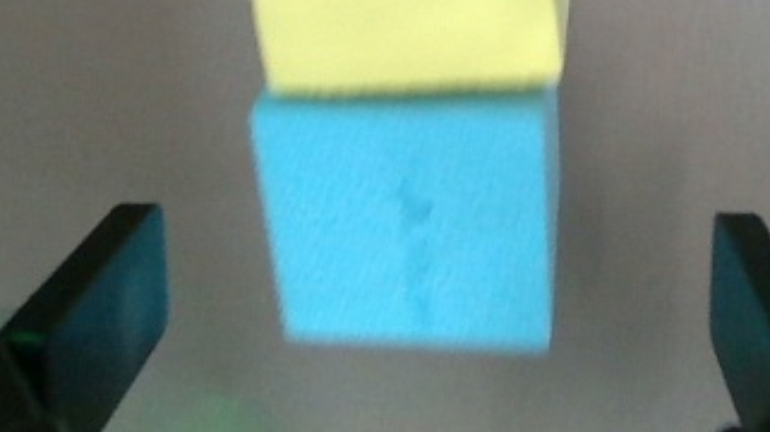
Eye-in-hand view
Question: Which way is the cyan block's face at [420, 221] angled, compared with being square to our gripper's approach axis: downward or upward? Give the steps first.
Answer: Normal (right, down, forward): (-0.18, 0.61, -0.77)
Fingers: (0.12, -0.39, 0.91)
Result: Down

